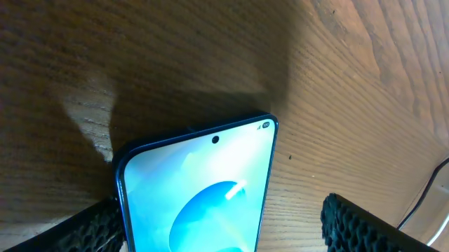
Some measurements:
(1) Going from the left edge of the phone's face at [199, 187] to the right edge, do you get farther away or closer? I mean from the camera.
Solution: Farther away.
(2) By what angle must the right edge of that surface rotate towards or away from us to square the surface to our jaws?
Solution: Turn it 36° towards us.
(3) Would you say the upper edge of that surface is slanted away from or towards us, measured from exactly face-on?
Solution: Towards.
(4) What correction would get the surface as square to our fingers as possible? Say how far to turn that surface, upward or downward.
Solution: Turn it 2° down.
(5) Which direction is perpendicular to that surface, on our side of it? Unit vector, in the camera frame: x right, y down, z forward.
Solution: (0.58, 0.33, -0.74)
